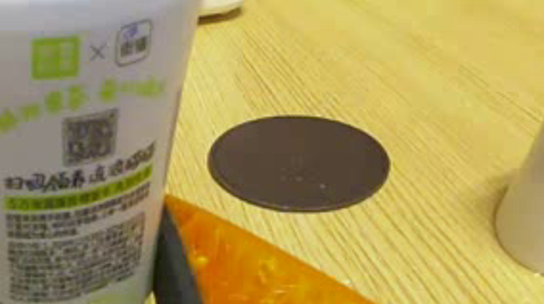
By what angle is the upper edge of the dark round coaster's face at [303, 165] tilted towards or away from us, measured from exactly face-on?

Away from us by 52°

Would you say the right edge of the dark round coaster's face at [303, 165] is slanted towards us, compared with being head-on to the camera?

No

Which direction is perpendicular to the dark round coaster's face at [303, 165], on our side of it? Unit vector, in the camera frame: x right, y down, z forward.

x=0.08, y=-0.80, z=-0.60

